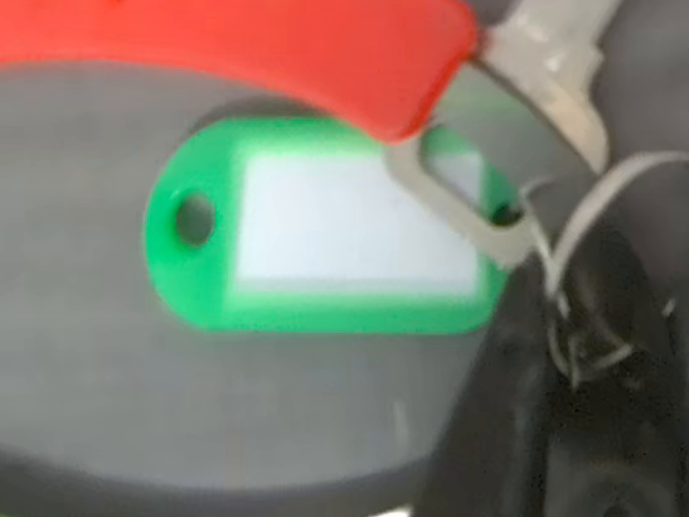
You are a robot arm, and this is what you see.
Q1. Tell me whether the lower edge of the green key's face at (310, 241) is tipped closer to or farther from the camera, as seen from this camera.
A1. farther from the camera

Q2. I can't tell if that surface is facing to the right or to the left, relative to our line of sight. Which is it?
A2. to the left

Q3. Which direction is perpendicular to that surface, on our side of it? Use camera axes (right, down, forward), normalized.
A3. (-0.33, 0.27, -0.90)

